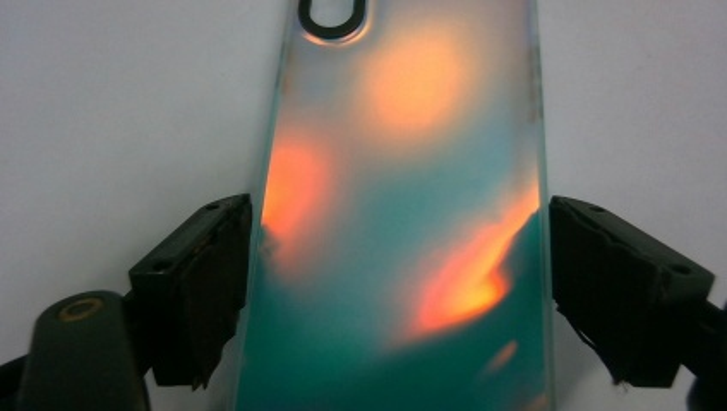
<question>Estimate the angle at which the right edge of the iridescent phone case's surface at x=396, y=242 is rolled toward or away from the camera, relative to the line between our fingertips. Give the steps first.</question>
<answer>Normal (right, down, forward): [0.01, -0.25, -0.97]
Line between the fingertips: [1.00, 0.00, 0.00]
Result: Away by 1°.</answer>
